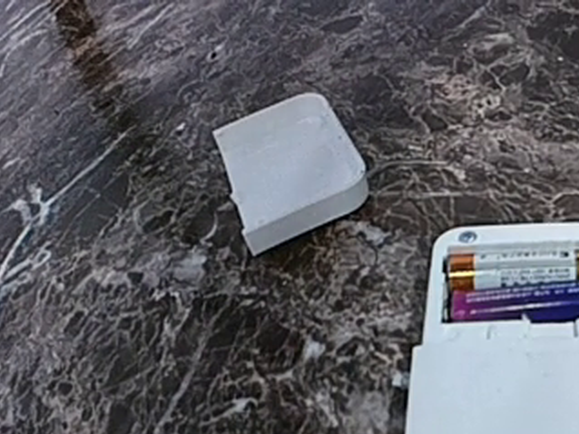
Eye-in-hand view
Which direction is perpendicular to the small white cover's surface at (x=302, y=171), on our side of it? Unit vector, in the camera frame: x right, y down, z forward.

(-0.44, -0.64, -0.63)

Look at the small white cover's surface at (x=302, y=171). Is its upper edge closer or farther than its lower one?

Farther

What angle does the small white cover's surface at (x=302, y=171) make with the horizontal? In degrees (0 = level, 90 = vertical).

9°

